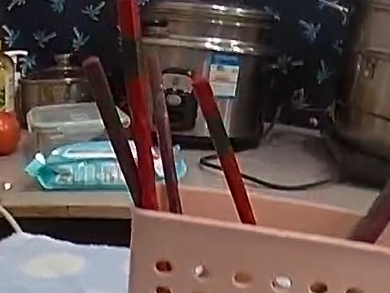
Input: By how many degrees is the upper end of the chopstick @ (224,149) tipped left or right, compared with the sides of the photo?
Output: 19° left.
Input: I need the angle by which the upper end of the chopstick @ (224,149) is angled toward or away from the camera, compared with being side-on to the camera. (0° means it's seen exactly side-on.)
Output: 23° toward.
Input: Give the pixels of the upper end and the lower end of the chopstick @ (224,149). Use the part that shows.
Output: (197,74) and (250,225)
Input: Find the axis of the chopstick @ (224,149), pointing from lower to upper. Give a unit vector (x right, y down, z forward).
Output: x=-0.32, y=-0.88, z=-0.36
